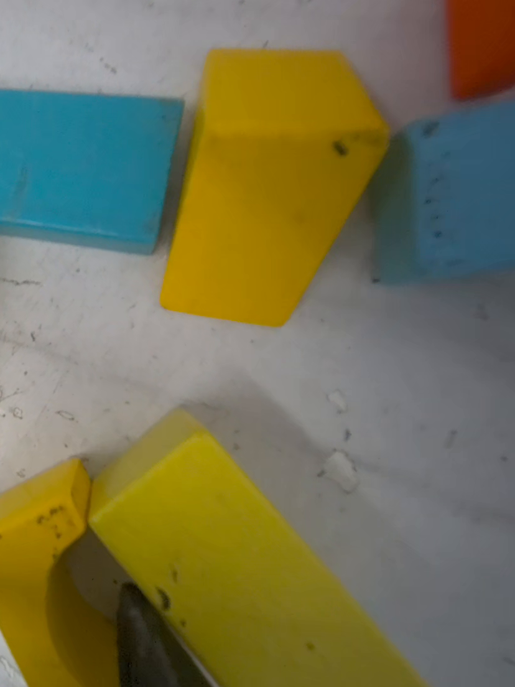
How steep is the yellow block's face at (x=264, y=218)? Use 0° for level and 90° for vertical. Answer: 43 degrees
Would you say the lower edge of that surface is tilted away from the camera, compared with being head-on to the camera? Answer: yep
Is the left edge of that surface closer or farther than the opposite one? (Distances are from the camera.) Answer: closer
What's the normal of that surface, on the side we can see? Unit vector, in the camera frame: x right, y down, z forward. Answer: (0.09, 0.68, -0.73)
